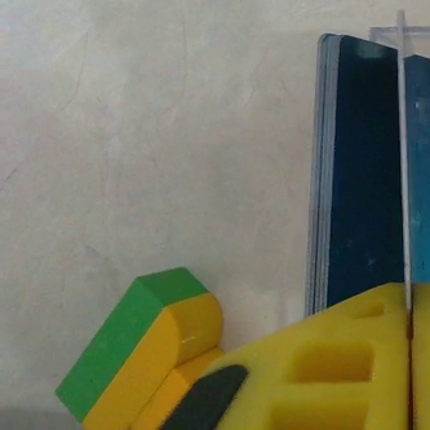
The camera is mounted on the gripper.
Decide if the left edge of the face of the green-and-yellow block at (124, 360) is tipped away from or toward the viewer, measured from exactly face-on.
away from the viewer
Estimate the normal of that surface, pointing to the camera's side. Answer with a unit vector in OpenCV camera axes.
(-0.55, 0.01, -0.83)
